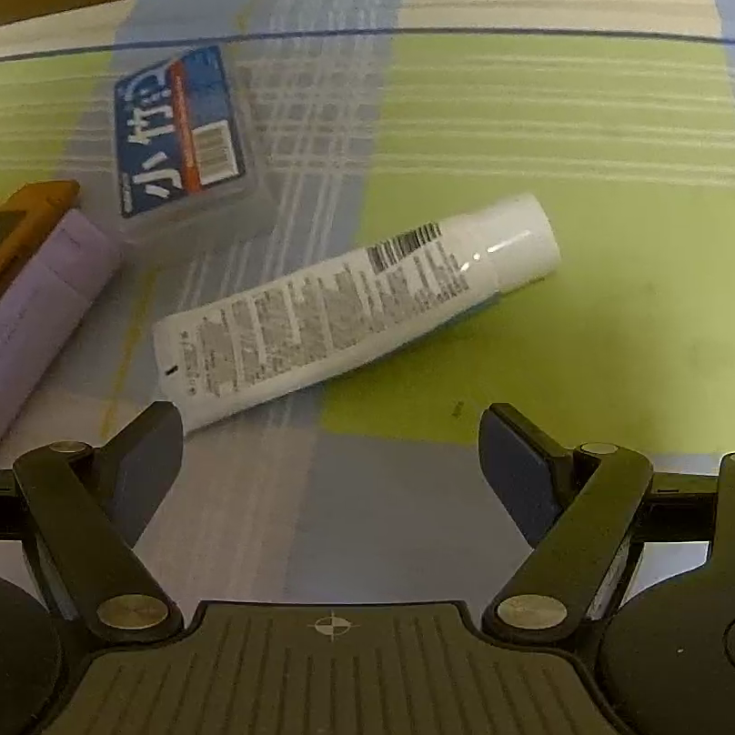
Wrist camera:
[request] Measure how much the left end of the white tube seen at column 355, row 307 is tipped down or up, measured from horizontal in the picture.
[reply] down by 22°
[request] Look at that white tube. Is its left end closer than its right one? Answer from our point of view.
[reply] no
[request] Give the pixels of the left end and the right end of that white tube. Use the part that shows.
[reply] column 158, row 383 and column 550, row 227
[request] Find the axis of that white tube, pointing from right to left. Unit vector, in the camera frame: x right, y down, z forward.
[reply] (-0.90, 0.33, 0.29)
